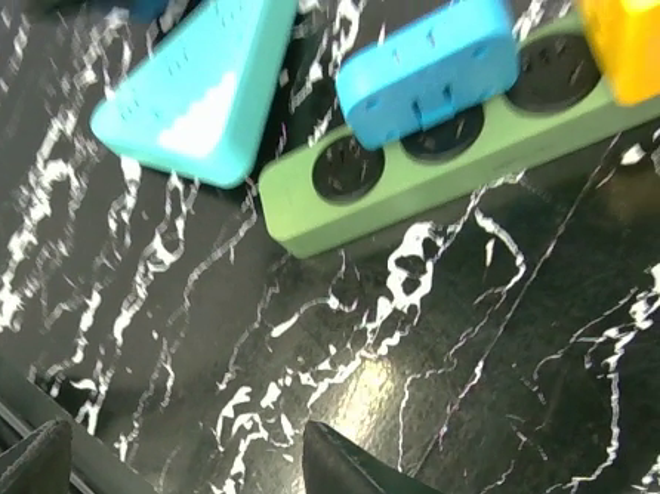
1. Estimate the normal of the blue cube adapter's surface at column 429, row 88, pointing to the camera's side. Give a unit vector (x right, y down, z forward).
(0.26, 0.92, -0.30)
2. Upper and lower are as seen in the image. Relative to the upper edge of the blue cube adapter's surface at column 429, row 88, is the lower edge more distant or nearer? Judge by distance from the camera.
more distant
